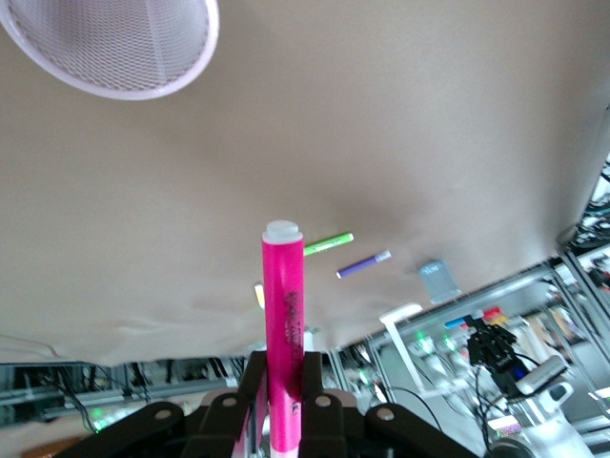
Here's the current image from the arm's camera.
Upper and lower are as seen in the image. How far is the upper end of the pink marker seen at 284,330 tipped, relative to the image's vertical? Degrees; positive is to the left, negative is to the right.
0
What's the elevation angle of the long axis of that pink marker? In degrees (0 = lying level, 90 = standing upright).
41 deg
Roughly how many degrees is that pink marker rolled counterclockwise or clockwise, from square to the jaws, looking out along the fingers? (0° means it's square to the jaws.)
3 deg CW
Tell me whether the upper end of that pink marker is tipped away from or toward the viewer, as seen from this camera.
toward
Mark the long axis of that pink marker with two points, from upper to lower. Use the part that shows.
285,220 and 284,457
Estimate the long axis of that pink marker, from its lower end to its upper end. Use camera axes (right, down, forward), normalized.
[0.02, -0.95, -0.32]
